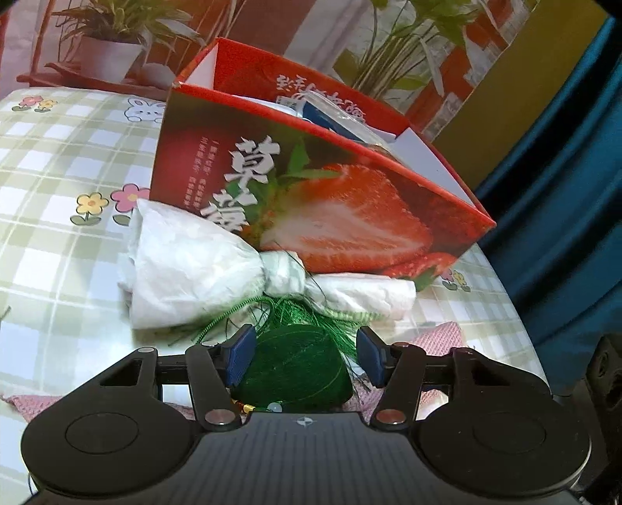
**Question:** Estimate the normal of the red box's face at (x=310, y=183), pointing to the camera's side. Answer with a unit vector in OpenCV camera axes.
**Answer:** [0.16, 0.74, -0.65]

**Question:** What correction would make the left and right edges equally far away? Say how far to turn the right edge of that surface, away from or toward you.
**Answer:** Turn it 11 deg toward me

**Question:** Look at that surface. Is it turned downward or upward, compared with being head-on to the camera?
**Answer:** Downward

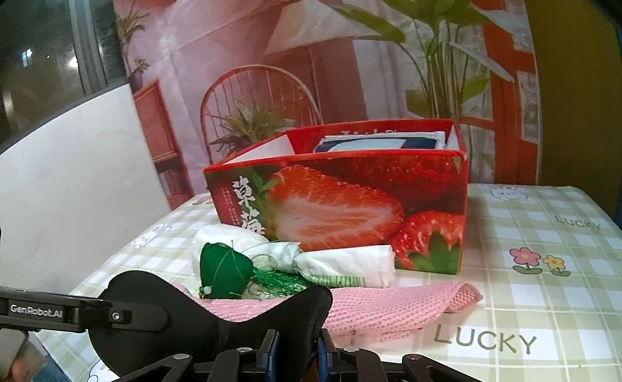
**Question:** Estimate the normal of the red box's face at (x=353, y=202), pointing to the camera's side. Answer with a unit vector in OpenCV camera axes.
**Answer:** [-0.42, 0.37, -0.83]

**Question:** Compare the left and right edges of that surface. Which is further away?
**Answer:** The left edge

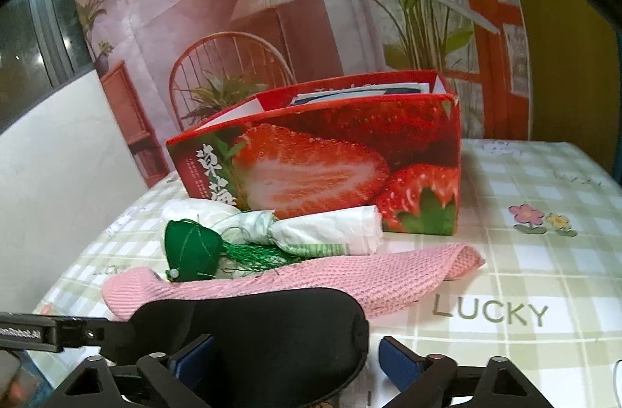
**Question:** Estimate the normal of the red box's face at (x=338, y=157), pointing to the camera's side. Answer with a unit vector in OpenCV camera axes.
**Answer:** [-0.35, 0.52, -0.78]

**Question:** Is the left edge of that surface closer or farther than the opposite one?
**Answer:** Farther

